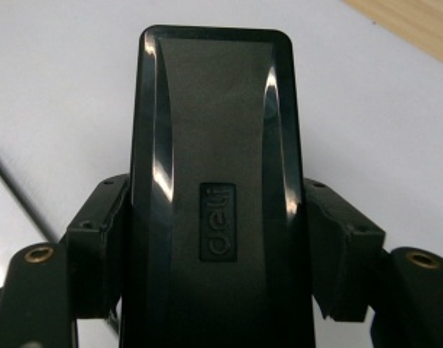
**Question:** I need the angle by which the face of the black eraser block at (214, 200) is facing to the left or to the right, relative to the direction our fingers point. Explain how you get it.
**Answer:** Normal (right, down, forward): [0.14, -0.24, -0.96]
Fingers: [-0.14, -0.31, 0.94]
Result: 0°

